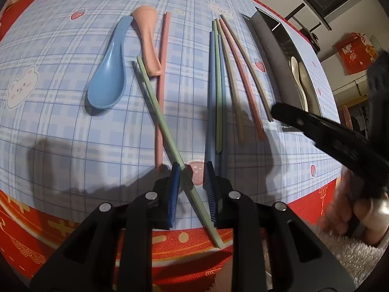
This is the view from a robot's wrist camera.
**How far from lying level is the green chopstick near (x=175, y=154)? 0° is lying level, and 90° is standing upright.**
3°.

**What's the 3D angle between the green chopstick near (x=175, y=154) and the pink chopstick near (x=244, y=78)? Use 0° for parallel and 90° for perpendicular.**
15°.

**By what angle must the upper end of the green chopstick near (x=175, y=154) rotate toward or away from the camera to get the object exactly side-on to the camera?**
Turn it away from the camera by 6°.

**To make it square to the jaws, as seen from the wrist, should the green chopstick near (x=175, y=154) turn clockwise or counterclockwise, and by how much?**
Turn it clockwise by 24°.

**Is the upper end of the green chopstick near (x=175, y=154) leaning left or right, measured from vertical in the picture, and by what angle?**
Left by 23°.

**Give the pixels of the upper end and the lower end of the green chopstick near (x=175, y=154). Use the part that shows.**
(x=138, y=55) and (x=221, y=248)

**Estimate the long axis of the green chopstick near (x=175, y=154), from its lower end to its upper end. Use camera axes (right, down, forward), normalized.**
(-0.39, -0.92, -0.06)

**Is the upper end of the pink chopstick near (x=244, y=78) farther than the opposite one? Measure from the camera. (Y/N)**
Y

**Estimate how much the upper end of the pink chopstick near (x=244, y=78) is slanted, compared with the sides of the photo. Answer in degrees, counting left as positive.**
19

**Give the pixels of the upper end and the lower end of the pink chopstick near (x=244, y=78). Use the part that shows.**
(x=219, y=19) and (x=262, y=140)

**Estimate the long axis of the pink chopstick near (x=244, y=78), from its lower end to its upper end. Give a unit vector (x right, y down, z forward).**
(-0.18, -0.98, 0.09)

